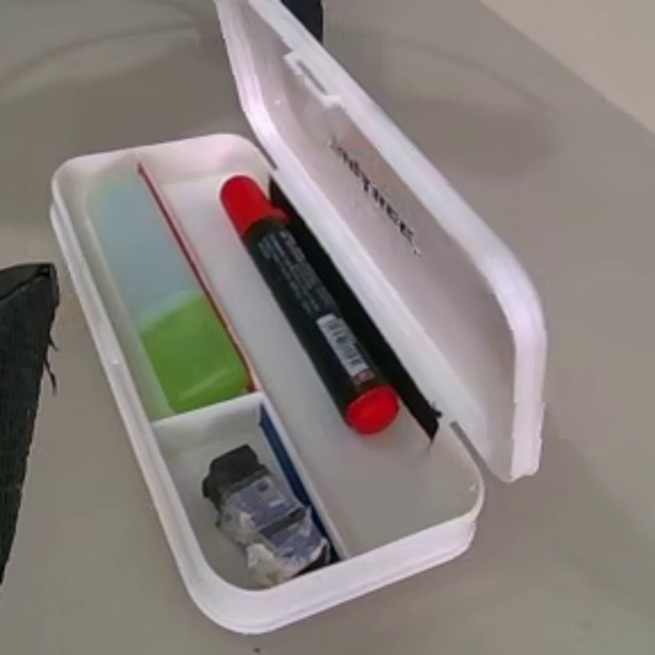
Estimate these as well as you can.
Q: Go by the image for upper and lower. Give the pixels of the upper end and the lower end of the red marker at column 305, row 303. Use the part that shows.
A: column 231, row 179 and column 382, row 430
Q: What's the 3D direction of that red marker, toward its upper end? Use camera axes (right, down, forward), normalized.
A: (-0.41, -0.68, 0.61)
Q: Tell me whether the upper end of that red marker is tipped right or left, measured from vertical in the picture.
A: left
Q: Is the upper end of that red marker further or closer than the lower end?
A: further
